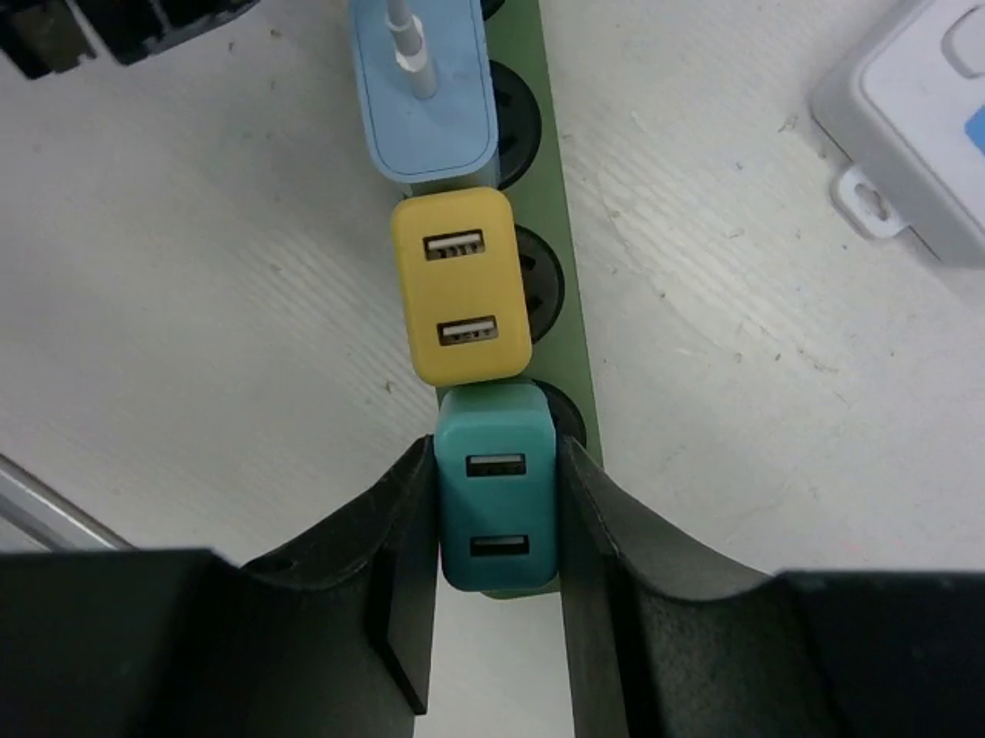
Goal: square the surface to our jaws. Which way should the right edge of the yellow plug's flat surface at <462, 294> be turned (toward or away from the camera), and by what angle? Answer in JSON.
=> {"turn": "toward", "degrees": 3}
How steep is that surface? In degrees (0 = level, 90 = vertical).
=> 6 degrees.
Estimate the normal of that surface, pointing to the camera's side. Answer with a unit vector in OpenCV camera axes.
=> [0.03, 0.13, -0.99]
